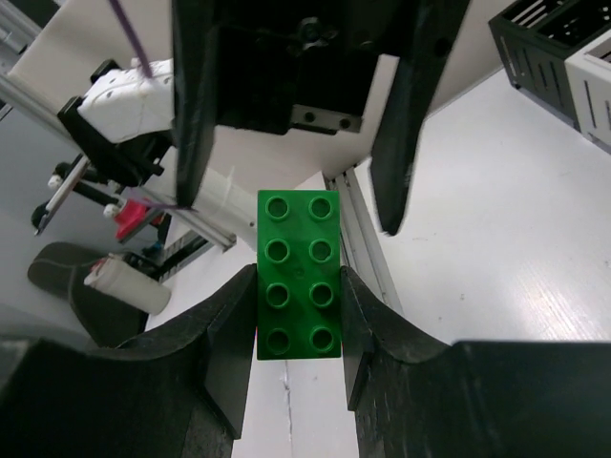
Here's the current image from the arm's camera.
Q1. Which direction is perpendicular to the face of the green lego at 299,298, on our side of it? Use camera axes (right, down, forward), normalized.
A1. x=0.04, y=-0.07, z=-1.00

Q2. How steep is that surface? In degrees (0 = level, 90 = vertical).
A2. 55 degrees

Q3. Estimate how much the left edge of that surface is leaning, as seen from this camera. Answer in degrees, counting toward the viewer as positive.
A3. 2

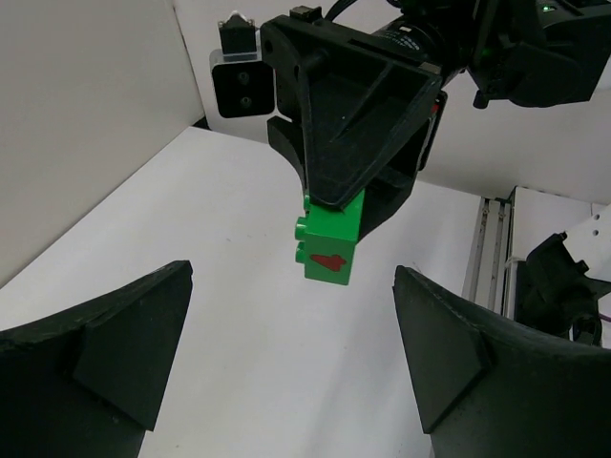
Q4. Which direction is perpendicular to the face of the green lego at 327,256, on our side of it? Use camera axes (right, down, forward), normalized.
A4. x=-0.19, y=0.70, z=-0.69

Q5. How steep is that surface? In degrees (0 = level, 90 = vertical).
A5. 88 degrees

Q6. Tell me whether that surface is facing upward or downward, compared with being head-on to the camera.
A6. down

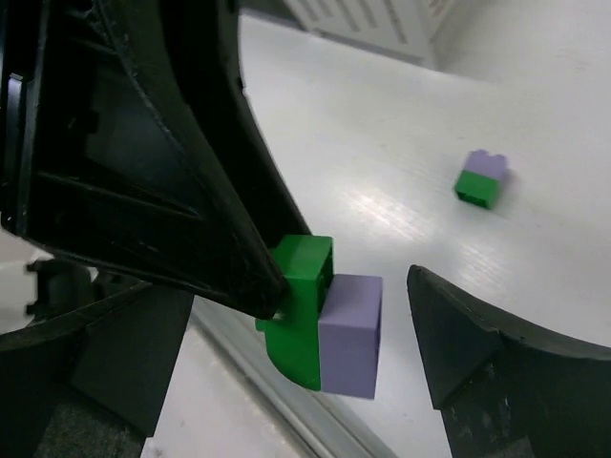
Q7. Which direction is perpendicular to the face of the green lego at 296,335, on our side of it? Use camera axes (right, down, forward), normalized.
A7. x=-0.36, y=0.37, z=-0.86

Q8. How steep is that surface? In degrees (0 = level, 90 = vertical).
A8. 35 degrees

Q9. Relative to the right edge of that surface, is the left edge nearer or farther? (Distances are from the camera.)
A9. farther

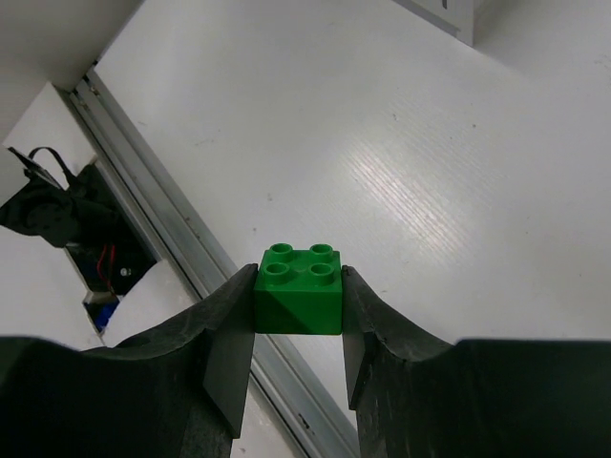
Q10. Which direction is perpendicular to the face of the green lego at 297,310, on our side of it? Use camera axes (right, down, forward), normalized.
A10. x=-0.09, y=0.31, z=-0.95

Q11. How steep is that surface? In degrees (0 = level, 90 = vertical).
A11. 32 degrees

